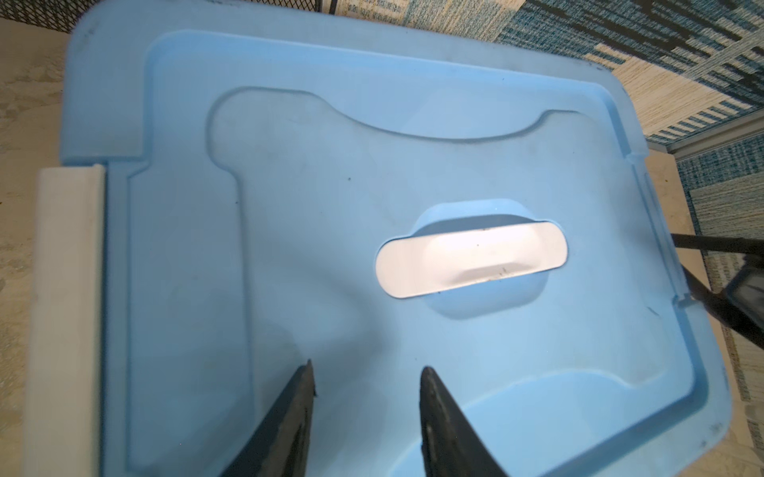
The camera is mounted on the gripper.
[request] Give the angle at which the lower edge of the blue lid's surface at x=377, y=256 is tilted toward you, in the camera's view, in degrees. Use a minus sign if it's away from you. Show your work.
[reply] Normal (right, down, forward): [0.35, -0.19, -0.92]
Result: 8
